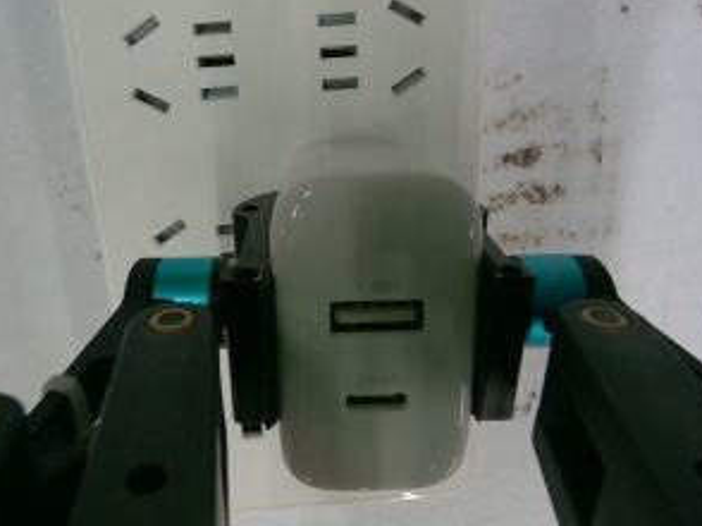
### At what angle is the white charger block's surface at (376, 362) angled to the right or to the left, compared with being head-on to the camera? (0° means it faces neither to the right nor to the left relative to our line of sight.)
right by 9 degrees

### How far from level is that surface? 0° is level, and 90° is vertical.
4 degrees

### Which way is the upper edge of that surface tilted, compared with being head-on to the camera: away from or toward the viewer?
toward

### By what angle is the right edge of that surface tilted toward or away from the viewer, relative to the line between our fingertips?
0 degrees

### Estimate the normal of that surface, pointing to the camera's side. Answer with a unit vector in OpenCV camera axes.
x=0.09, y=0.24, z=-0.97

